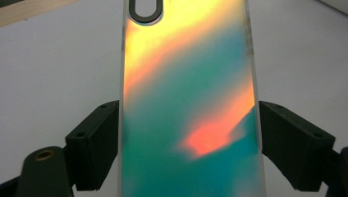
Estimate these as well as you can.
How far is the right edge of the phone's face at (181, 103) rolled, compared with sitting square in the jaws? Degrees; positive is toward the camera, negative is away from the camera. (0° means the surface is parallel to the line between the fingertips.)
-3

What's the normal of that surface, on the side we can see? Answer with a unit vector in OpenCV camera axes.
x=0.05, y=-0.16, z=-0.99

